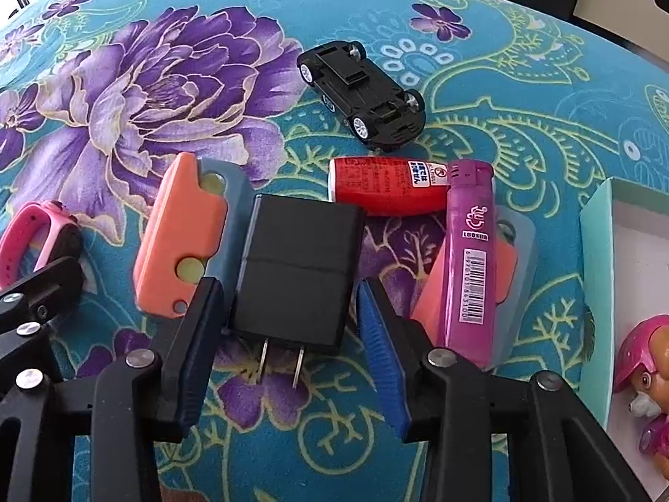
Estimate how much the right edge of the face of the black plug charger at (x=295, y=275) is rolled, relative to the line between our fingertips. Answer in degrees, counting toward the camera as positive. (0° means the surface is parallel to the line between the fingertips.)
8
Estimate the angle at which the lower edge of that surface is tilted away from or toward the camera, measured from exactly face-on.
12° toward.
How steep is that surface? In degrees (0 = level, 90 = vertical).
10°.
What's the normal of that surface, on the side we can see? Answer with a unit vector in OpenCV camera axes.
(-0.01, -0.26, -0.96)
